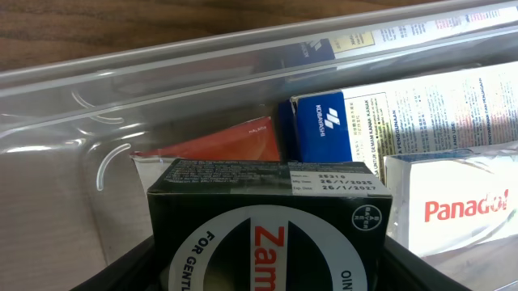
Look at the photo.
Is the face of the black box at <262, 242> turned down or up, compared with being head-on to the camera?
Down.
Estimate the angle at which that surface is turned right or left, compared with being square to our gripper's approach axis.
0 deg.
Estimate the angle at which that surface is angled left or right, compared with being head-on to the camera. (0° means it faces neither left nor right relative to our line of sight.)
0 deg.
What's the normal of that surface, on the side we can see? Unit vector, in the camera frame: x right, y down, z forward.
(-0.01, 0.27, -0.96)
